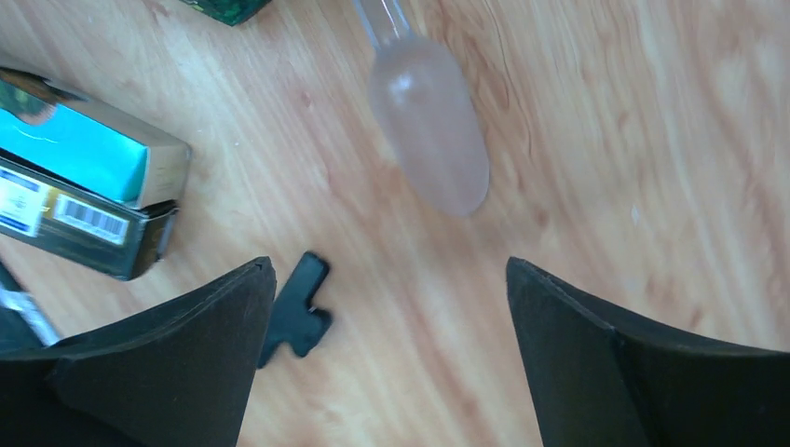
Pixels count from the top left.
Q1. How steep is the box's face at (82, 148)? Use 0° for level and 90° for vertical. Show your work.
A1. Normal (right, down, forward): [-0.01, 0.22, -0.97]
Up: [-0.02, 0.23, -0.97]
Result: 1 degree.

